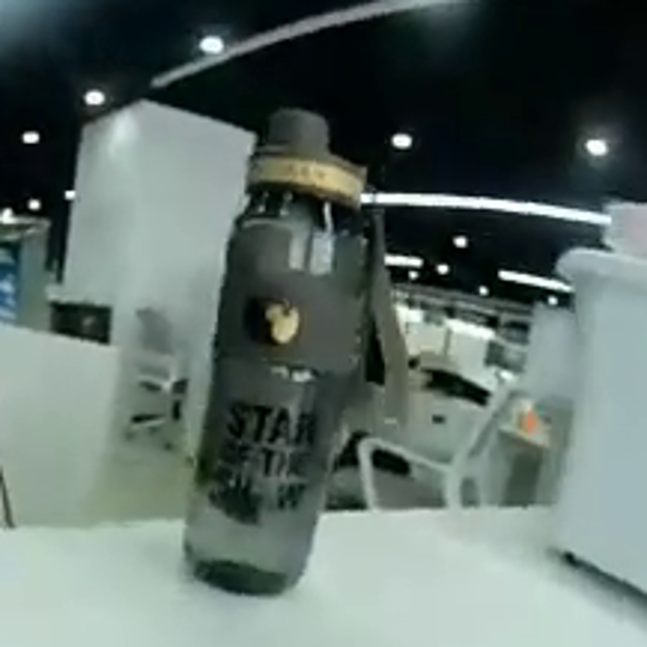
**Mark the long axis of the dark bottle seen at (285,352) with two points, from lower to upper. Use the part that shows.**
(236,591) and (316,113)

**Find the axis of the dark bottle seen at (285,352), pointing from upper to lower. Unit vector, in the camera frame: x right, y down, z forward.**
(-0.18, 0.98, -0.11)

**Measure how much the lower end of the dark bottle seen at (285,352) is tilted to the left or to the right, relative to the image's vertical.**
9° left

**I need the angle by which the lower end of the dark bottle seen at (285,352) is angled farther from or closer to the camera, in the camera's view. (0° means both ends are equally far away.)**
3° closer

